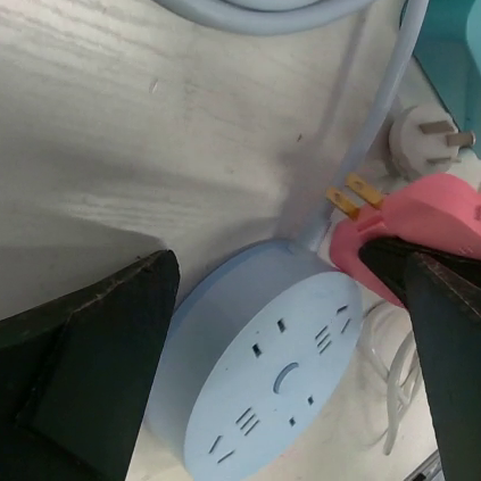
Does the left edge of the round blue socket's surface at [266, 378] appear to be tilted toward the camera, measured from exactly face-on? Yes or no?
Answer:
yes
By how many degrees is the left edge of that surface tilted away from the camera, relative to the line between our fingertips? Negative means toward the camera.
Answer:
-46
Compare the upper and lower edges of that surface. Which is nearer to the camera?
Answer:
upper
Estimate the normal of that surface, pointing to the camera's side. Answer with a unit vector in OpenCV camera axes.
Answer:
x=0.62, y=0.41, z=-0.67
